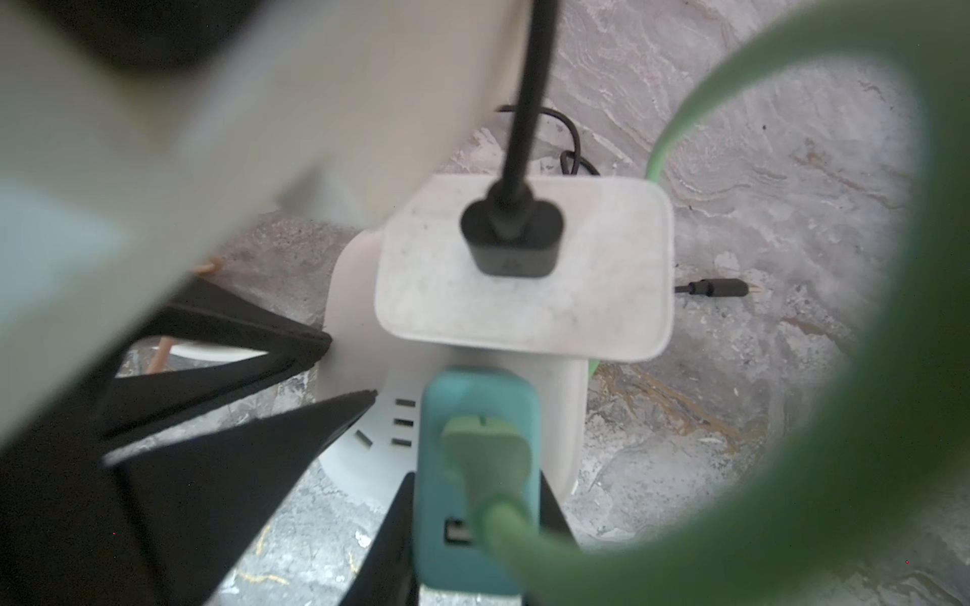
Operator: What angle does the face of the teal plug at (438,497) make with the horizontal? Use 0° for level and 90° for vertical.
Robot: 5 degrees
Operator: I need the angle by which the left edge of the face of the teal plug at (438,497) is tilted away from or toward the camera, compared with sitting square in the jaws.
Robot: away by 5 degrees
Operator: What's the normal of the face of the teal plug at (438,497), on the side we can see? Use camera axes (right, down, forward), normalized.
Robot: (-0.01, -0.14, -0.99)
